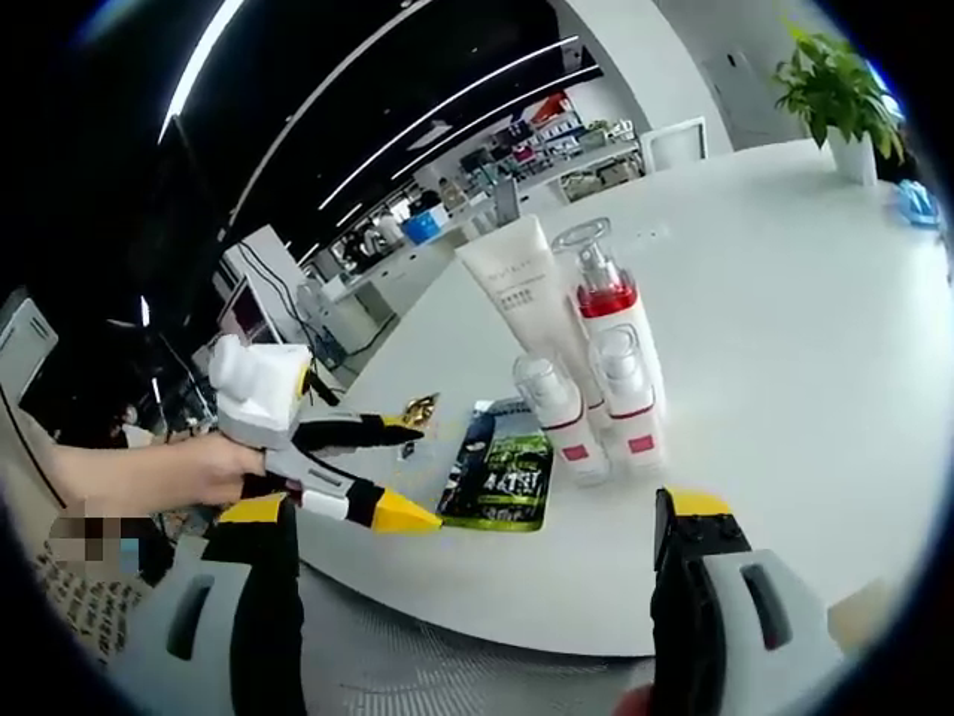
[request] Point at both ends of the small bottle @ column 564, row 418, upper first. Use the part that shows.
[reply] column 527, row 352 and column 598, row 484
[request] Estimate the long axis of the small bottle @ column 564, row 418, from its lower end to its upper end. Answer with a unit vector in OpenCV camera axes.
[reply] (-0.52, -0.78, -0.35)
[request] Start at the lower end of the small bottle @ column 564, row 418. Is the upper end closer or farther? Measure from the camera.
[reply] Closer.
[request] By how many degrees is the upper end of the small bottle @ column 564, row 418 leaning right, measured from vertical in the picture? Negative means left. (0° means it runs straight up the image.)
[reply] -28
